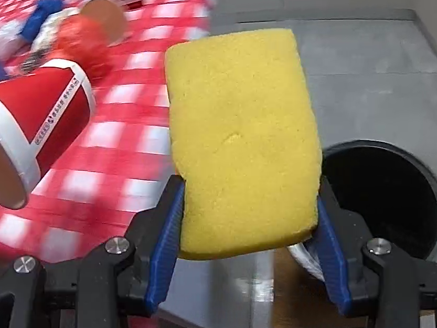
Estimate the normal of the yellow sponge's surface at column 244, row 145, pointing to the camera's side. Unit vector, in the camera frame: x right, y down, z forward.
(-0.16, -0.39, -0.91)
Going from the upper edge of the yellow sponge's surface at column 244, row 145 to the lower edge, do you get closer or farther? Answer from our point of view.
closer
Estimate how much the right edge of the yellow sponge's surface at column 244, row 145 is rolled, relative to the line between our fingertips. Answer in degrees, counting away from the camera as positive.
-5
